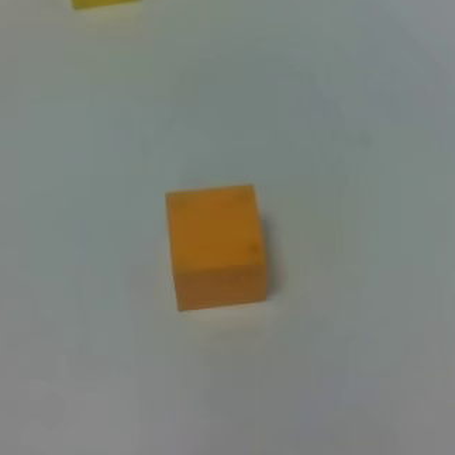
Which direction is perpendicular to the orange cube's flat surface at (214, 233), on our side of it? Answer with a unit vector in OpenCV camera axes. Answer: (-0.01, -0.47, -0.88)
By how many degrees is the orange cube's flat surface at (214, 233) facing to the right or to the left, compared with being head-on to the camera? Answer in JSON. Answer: {"direction": "left", "degrees": 1}
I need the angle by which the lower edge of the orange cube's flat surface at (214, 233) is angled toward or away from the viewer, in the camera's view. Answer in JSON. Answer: {"direction": "toward", "degrees": 28}
